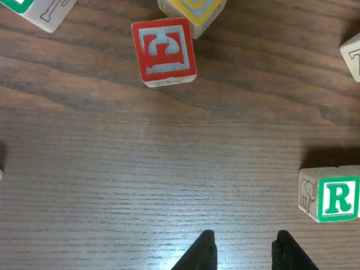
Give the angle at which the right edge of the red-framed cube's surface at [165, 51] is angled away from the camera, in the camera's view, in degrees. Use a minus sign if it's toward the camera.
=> -3
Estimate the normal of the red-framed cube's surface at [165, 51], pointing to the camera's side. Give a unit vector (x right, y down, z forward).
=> [-0.01, 0.08, -1.00]
